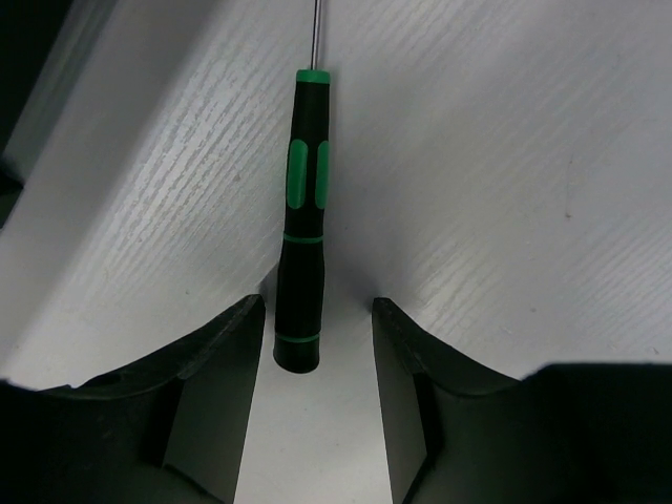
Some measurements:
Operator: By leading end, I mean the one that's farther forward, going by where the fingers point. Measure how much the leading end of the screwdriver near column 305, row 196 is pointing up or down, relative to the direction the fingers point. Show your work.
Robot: Ends: upper column 318, row 0; lower column 294, row 372
Axis, lower to upper (right, down, forward): [0.09, -0.95, -0.29]
Fingers: [0.00, -0.76, 0.65]
Result: up by 57 deg
